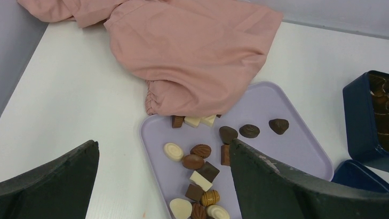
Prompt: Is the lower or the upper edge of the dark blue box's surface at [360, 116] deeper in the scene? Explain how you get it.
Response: Normal (right, down, forward): x=-0.96, y=-0.29, z=-0.07
Result: The upper edge.

